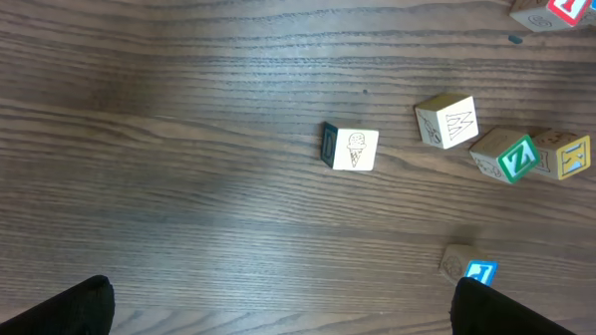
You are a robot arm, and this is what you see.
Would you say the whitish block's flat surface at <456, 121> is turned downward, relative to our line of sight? Yes
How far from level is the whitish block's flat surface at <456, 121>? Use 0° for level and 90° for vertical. 1 degree
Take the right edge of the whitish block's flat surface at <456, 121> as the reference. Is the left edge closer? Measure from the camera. Yes
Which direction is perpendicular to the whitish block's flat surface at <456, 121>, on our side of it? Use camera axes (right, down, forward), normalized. x=0.22, y=0.28, z=-0.93
